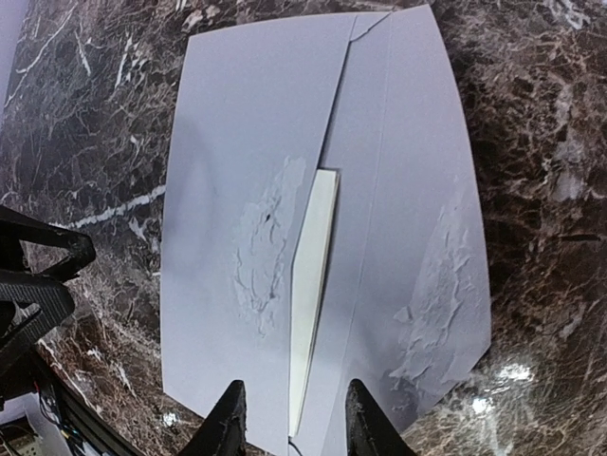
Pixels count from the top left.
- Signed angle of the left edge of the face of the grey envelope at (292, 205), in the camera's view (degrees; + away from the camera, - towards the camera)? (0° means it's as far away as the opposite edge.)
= 27
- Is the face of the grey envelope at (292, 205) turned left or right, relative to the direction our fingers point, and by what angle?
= Left by 28°.
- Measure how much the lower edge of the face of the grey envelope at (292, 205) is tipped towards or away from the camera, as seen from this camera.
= 0°.
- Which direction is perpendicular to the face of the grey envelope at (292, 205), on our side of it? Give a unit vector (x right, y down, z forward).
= [-0.43, 0.06, -0.90]
